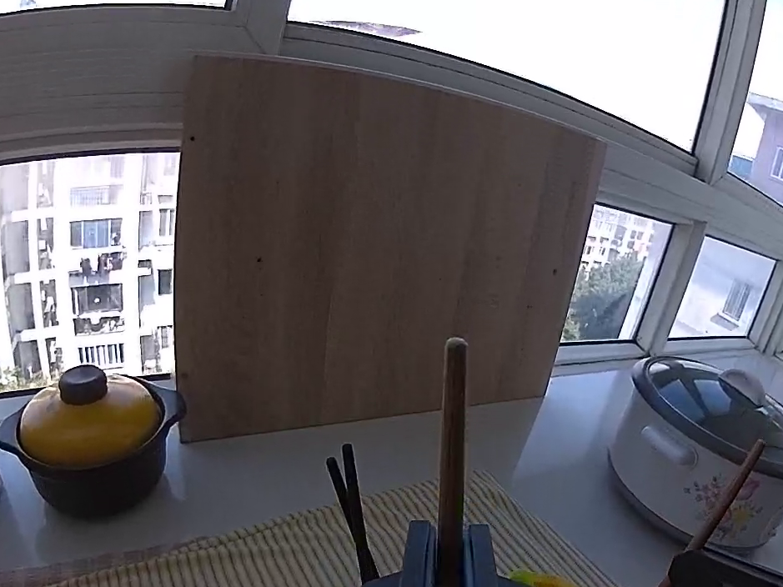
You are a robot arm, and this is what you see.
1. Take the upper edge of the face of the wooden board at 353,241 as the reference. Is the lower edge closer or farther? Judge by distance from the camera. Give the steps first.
Normal (right, down, forward): x=0.45, y=0.29, z=-0.85
Result: farther
